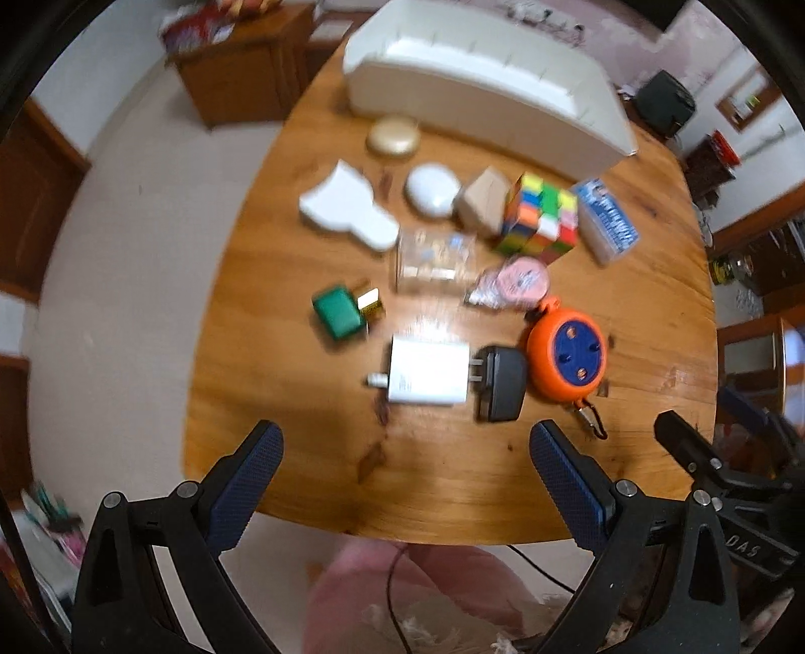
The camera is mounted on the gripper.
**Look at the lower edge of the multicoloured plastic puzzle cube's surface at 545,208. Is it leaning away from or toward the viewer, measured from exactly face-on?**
Toward.

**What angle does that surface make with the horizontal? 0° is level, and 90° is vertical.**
3 deg.

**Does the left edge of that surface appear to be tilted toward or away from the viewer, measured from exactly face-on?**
Toward.

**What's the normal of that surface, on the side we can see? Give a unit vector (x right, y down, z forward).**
[0.15, -0.13, -0.98]

